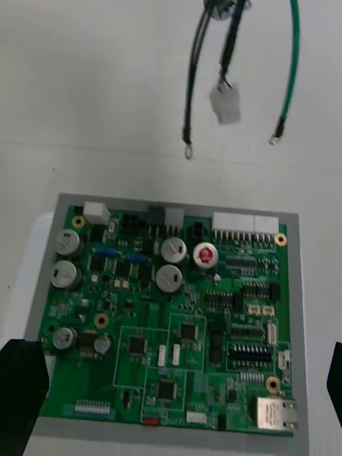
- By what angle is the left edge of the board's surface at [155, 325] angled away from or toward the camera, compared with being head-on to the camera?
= away from the camera by 5°
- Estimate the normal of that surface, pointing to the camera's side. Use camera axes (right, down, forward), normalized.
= [-0.04, -0.26, -0.96]
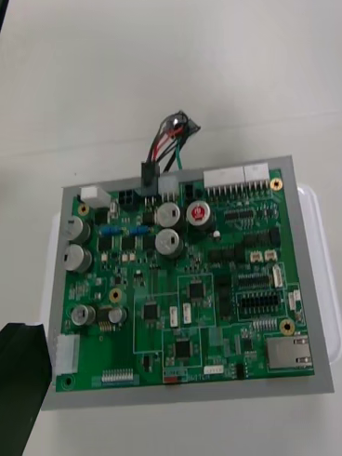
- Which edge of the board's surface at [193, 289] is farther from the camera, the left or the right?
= the left edge
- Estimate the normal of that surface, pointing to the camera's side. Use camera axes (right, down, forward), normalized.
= [-0.30, -0.24, -0.93]
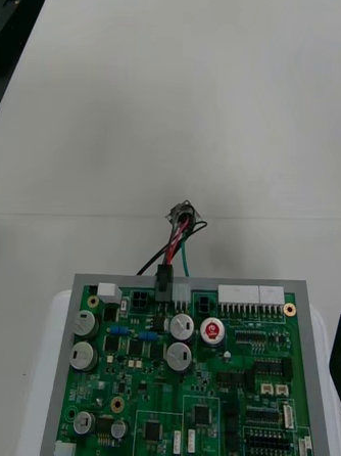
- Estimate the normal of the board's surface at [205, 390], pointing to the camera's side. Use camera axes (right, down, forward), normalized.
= [-0.13, -0.38, -0.92]
